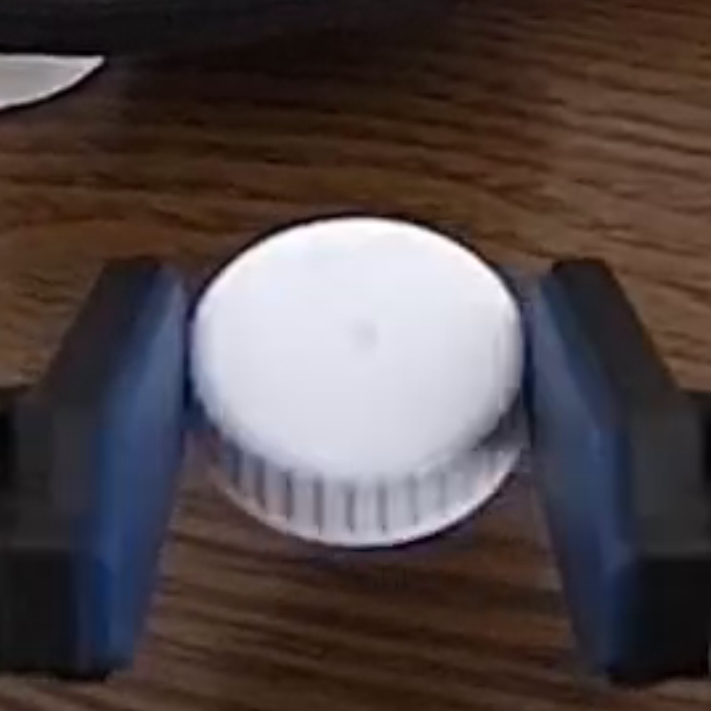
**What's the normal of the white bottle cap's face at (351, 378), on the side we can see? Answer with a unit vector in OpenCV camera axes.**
x=0.01, y=-0.45, z=-0.89

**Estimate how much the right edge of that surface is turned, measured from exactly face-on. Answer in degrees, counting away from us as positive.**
1

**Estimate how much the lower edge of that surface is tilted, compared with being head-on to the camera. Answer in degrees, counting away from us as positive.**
-26

